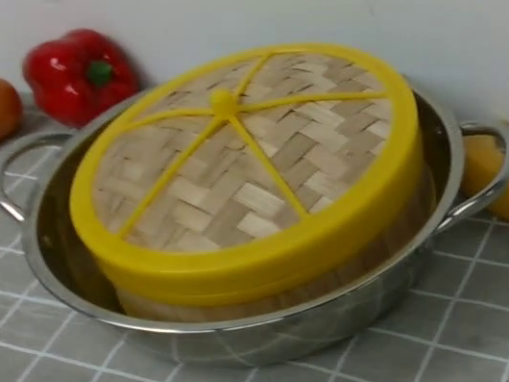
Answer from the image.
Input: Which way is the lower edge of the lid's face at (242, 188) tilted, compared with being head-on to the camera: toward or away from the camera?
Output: Toward
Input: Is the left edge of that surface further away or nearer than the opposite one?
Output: Further away
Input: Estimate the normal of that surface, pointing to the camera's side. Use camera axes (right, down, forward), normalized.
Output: x=-0.39, y=-0.68, z=-0.62
